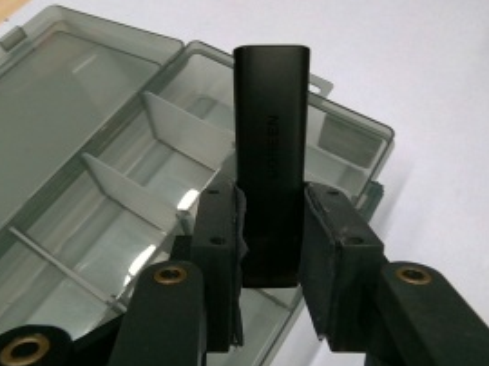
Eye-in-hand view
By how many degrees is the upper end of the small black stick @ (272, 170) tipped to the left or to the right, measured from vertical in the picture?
0°

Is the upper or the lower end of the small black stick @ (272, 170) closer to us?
the upper end

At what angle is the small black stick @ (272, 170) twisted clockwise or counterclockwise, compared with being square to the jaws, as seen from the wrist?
2° counterclockwise

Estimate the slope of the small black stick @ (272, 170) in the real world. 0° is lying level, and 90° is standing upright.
48°

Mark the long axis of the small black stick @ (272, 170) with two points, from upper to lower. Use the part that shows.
(271, 45) and (273, 287)

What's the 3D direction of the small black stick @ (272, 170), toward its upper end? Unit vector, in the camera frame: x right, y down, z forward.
[-0.03, -0.96, -0.28]

